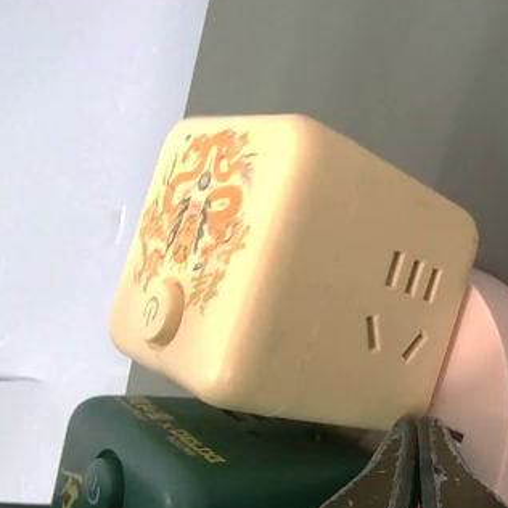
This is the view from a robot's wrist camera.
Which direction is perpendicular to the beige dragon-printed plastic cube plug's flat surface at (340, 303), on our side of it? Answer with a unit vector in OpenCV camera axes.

(0.46, 0.16, -0.87)

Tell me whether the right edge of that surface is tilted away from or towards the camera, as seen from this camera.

Away

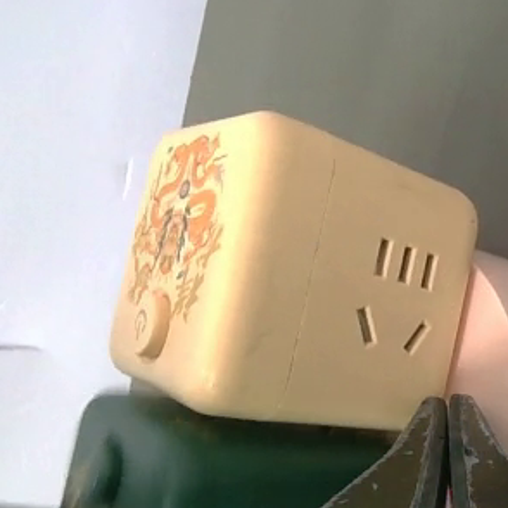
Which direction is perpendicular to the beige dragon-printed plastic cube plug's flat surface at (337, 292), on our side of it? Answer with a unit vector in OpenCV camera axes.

(0.37, 0.06, -0.93)

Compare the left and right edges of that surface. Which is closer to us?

Left

